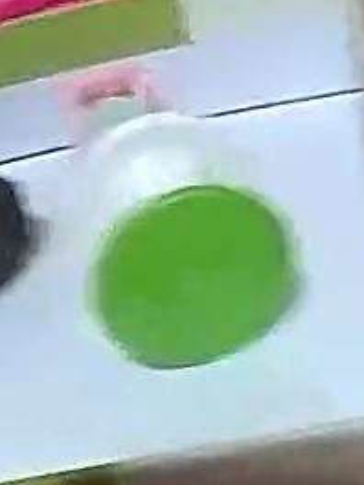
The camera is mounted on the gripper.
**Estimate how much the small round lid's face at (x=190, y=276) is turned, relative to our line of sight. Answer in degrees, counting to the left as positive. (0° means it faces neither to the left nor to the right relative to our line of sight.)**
-12

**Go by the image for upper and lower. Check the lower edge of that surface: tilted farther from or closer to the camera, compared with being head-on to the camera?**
farther

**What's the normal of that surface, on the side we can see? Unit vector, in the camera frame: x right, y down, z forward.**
x=0.17, y=0.47, z=-0.87

